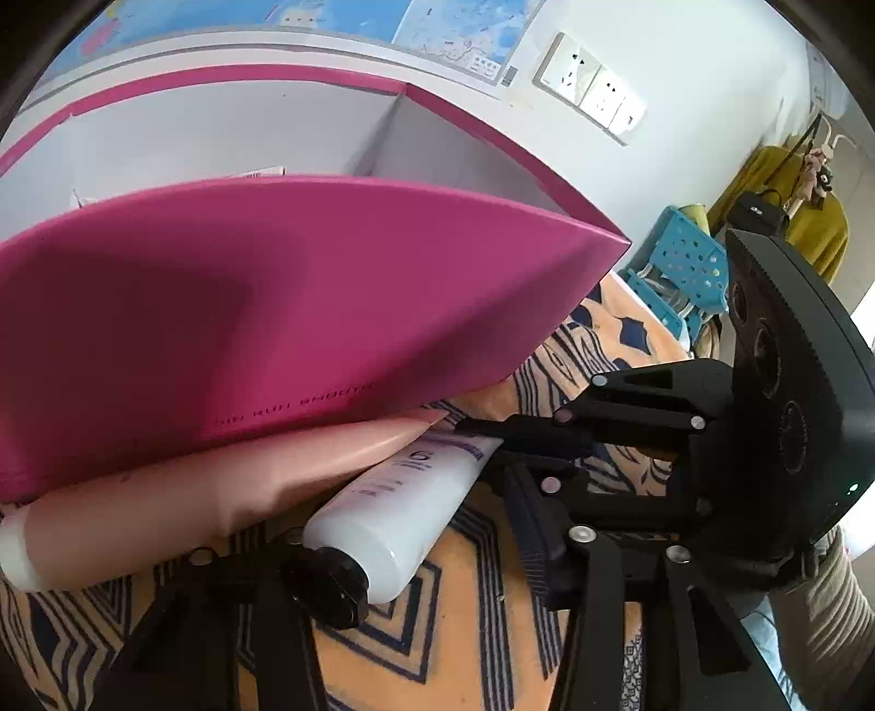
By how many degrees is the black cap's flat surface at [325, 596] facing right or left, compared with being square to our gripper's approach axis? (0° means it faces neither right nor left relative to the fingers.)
4° left

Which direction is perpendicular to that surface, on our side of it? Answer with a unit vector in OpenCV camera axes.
[-0.06, -0.06, -1.00]

